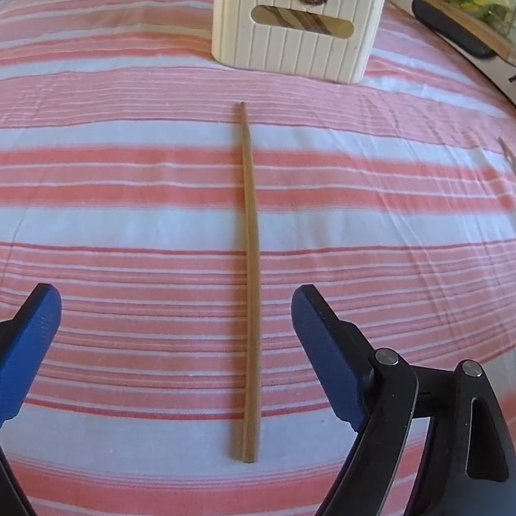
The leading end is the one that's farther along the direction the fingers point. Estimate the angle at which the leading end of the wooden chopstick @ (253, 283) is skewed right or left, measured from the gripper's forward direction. 7° right
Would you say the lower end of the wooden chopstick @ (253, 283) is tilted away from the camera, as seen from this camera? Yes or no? no
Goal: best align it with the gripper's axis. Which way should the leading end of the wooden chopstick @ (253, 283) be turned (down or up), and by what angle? turn it 34° down
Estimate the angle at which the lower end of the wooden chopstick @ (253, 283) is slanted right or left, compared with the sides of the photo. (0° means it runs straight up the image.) 1° right
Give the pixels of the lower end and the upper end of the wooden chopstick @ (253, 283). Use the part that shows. (248, 463) and (242, 102)
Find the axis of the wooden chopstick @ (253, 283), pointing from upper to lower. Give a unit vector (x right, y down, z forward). (0.04, 0.86, -0.51)
